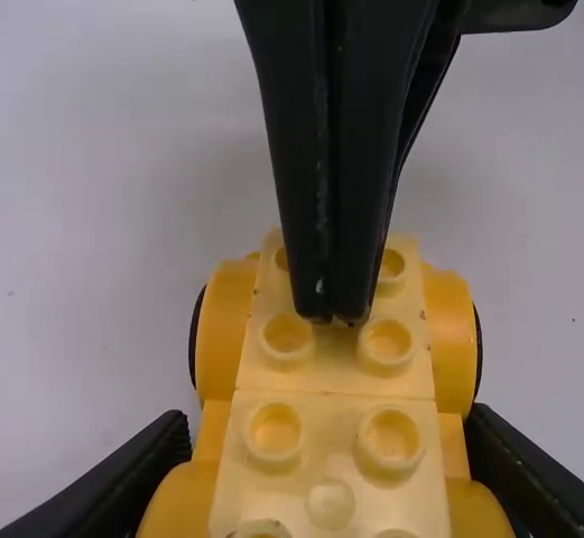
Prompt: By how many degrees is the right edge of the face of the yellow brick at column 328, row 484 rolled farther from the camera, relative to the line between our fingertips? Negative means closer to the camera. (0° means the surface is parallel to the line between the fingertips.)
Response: 3

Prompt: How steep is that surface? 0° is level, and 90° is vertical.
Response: 1 deg

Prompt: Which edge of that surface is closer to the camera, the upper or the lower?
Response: lower

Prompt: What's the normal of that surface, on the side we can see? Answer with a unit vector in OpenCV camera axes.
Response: x=-0.01, y=-0.63, z=-0.77

